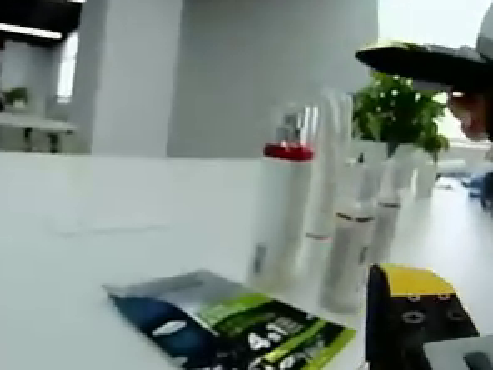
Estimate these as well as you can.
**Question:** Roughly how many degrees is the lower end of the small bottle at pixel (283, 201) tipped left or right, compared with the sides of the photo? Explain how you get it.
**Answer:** Ends: lower (266, 289); upper (294, 112)
Result: left by 9 degrees

